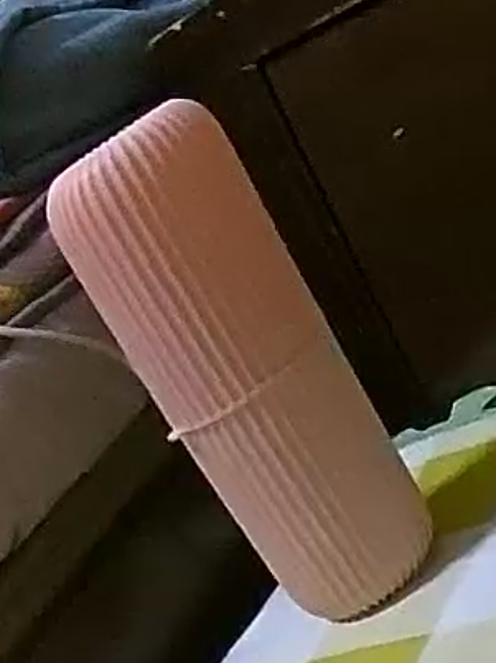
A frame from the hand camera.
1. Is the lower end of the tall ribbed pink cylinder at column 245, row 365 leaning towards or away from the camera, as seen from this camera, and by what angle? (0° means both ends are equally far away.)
away from the camera by 15°
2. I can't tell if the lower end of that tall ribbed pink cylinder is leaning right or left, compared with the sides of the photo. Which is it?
right
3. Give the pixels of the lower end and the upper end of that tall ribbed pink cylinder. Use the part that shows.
column 386, row 599 and column 116, row 133
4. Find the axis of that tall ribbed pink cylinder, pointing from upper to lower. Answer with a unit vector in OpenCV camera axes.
(0.51, 0.83, 0.22)
